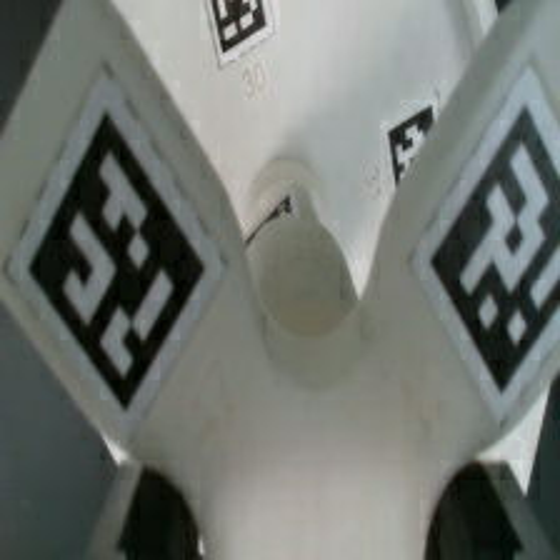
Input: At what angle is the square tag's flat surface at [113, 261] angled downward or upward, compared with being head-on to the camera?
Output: 22 degrees down
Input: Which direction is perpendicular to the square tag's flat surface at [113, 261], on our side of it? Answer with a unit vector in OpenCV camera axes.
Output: (0.11, 0.38, -0.92)
